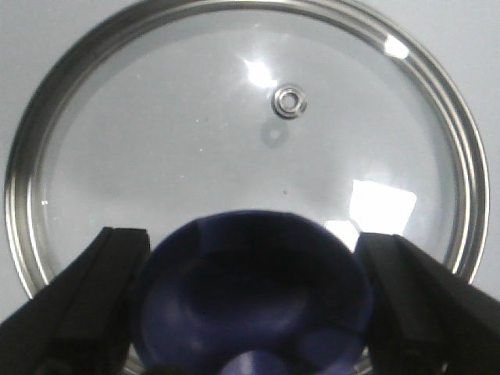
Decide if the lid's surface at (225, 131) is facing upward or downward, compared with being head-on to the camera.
Down.
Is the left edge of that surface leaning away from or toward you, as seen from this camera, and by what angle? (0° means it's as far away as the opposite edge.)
Away by 4°.
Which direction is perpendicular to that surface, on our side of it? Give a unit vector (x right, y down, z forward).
(0.00, 0.33, -0.94)
